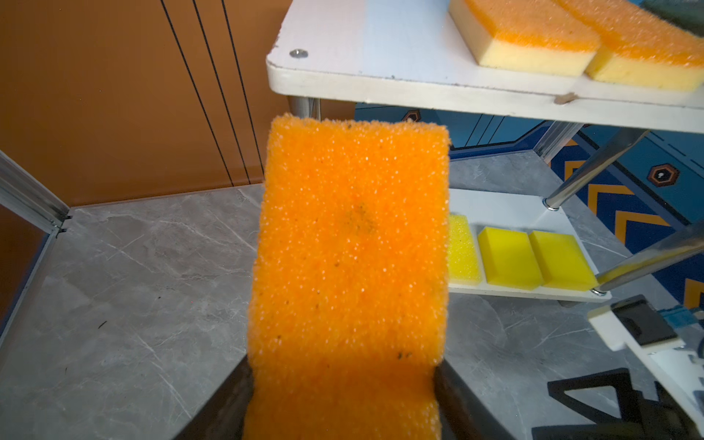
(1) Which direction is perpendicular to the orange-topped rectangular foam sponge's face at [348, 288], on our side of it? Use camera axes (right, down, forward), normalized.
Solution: (0.05, -0.16, -0.99)
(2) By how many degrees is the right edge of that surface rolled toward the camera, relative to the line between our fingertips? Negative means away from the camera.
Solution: 0
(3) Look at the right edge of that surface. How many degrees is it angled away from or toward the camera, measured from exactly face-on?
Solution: Away by 2°
